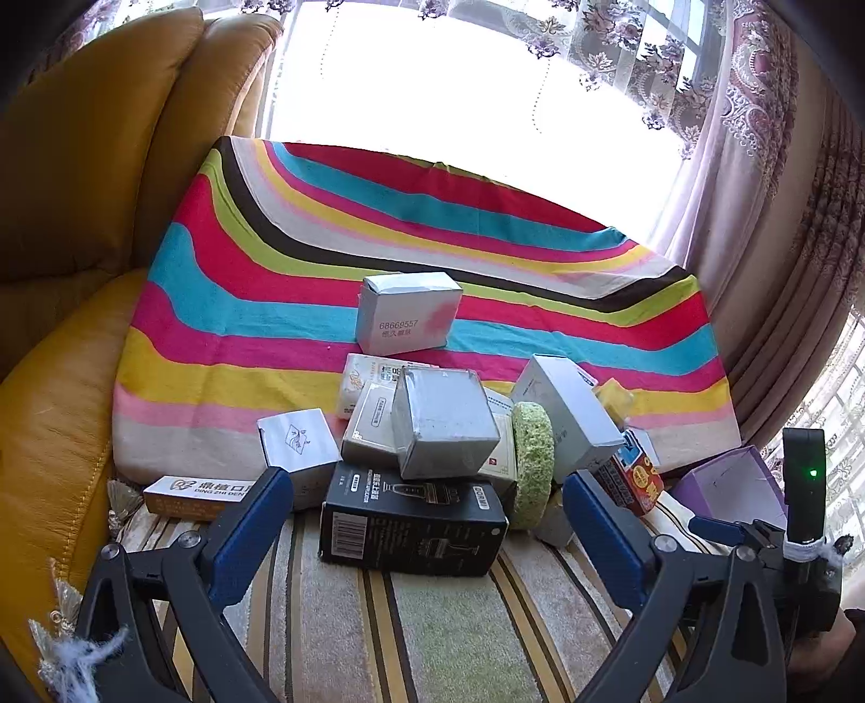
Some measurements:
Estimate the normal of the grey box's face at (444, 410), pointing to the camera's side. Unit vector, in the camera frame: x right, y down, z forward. (0.22, -0.74, -0.63)
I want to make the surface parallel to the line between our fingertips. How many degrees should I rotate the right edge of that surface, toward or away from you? Turn it 11 degrees toward me
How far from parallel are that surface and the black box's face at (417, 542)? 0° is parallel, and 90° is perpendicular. 56 degrees
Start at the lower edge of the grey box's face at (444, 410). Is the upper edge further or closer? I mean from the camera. Further
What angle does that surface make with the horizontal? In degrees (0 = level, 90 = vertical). 4 degrees
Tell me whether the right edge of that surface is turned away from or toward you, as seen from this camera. Away
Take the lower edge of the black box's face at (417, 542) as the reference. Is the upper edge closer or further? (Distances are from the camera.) Closer
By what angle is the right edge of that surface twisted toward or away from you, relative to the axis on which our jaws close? 4 degrees away
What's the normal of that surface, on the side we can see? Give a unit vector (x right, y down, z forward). (0.09, 0.12, -0.99)
